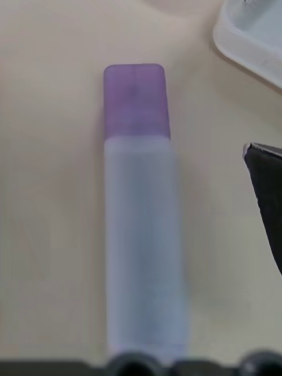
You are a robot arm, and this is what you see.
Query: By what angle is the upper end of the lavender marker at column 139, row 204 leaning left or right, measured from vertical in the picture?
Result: 2° left
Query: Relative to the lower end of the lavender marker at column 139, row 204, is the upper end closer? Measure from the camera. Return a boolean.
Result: false
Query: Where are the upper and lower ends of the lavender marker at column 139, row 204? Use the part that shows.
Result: column 133, row 63 and column 145, row 362
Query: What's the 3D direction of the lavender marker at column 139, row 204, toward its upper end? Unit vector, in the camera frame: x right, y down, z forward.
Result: x=-0.03, y=-0.98, z=0.19
